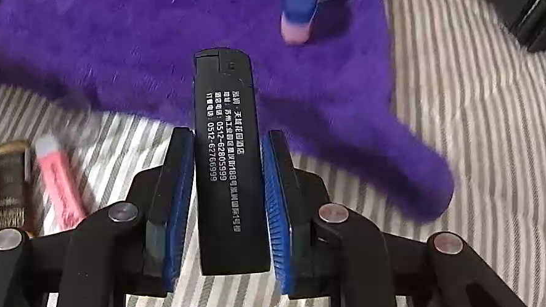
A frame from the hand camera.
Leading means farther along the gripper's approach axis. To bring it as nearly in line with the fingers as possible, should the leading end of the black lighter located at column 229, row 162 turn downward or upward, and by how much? turn it down by 43°
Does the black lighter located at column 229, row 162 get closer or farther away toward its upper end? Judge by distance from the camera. farther away
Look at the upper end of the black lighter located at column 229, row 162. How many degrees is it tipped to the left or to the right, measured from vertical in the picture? left by 3°
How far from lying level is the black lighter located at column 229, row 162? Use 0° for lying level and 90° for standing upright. 8°
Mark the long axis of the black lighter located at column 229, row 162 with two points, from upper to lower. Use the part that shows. column 222, row 48 and column 236, row 275
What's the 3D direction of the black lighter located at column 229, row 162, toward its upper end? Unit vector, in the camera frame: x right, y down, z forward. x=-0.10, y=-0.96, z=0.26
